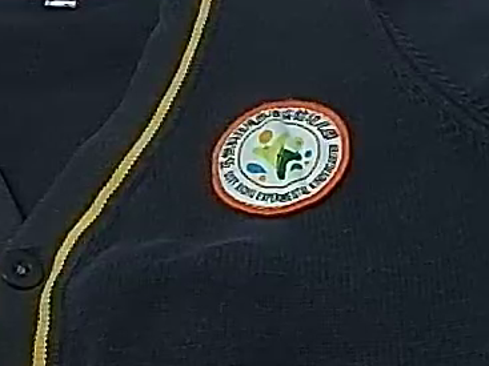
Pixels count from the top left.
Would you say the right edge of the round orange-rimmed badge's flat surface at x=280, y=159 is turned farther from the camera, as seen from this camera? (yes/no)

No.

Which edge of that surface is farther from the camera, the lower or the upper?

Upper.

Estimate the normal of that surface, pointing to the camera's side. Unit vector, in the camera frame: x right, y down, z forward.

[-0.20, -0.61, -0.77]

